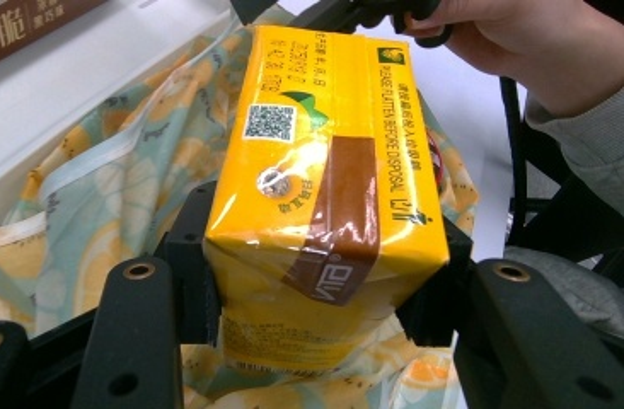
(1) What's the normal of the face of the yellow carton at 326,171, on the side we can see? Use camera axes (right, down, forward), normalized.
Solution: (0.17, -0.51, -0.84)
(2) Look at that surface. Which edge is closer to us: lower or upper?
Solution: Lower
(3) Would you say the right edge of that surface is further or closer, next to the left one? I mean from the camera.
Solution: Further
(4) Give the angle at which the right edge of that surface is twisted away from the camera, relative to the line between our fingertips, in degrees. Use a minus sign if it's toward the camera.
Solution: 3
